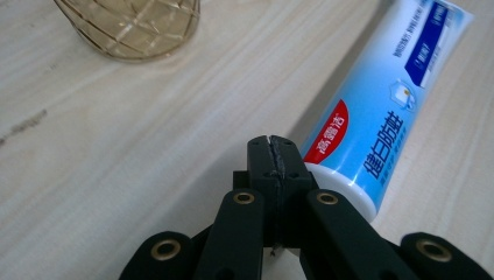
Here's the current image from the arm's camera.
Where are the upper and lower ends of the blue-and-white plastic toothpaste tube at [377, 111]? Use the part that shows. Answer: [438, 0] and [328, 199]
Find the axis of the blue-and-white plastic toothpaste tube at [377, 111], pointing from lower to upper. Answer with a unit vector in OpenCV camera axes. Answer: (0.57, -0.74, 0.36)
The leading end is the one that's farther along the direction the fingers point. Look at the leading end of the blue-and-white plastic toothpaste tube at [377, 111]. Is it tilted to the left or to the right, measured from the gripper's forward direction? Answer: To the right.
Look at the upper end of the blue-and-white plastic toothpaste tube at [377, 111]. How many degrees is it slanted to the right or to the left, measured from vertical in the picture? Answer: To the right by 29°.
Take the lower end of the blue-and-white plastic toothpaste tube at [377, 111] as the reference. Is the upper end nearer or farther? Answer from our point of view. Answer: Farther.
